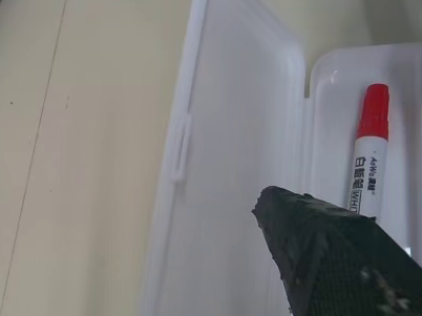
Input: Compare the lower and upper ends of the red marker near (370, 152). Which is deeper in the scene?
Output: Upper.
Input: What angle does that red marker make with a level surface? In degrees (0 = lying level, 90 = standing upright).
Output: 0°.
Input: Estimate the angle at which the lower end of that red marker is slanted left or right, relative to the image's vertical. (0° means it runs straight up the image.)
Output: Left by 7°.
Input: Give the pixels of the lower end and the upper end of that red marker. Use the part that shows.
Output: (362, 218) and (378, 84)
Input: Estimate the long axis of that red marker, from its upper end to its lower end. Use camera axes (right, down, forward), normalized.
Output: (-0.21, 0.90, -0.38)
